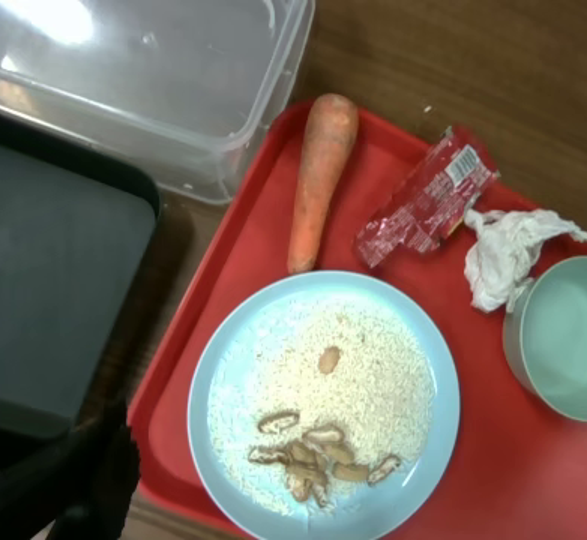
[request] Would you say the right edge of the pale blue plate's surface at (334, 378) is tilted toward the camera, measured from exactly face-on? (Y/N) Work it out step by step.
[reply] Normal (right, down, forward): [0.11, -0.11, -0.99]
Result: N
